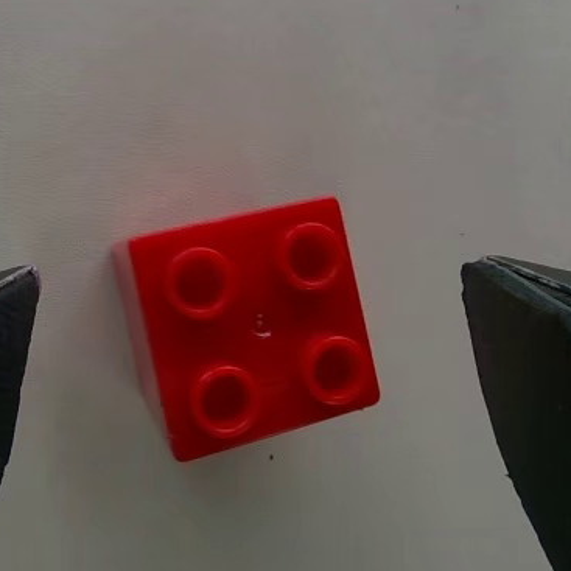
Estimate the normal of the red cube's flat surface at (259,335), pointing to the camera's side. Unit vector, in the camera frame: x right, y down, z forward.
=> [0.32, 0.04, -0.95]
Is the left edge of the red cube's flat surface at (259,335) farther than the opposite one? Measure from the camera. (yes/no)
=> no
